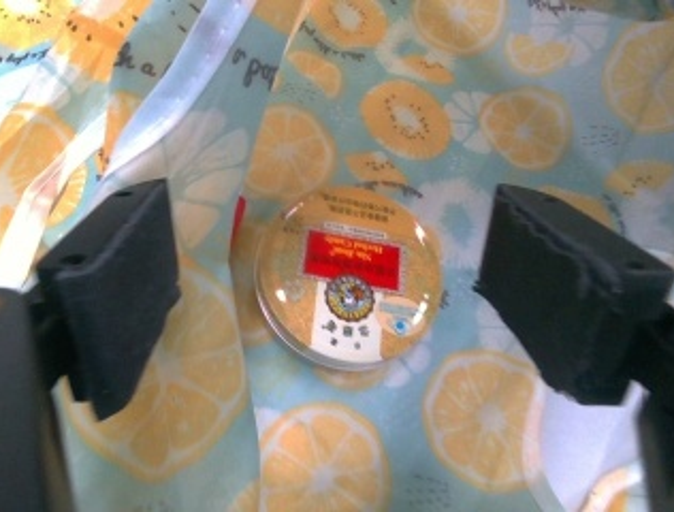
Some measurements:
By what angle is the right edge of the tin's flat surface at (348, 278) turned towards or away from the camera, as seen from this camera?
17 degrees away
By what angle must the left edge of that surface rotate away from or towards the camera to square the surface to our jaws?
turn it 10 degrees away from the camera
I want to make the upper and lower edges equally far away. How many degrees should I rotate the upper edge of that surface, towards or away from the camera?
turn it 20 degrees towards the camera
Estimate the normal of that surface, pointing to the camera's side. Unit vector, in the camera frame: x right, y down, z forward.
(0.25, -0.38, -0.89)
